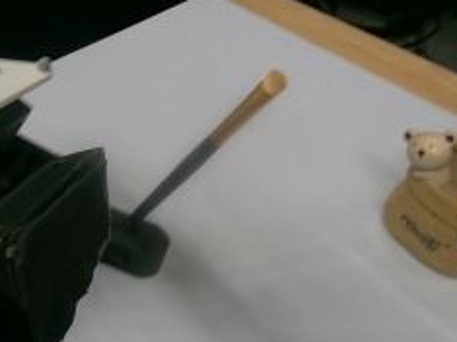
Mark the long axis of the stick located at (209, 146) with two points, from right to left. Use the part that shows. (283, 73) and (133, 220)
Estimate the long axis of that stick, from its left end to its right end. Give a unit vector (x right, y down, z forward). x=0.62, y=-0.55, z=-0.57
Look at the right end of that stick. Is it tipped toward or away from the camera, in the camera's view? Toward.
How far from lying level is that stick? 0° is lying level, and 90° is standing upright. 50 degrees.
